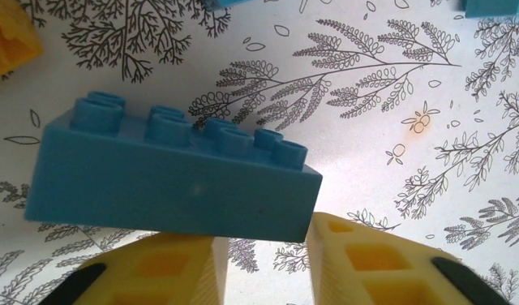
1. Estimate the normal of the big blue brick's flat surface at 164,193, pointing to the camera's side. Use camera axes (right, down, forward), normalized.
(0.33, 0.35, -0.88)
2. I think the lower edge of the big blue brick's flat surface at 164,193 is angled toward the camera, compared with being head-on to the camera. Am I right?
no
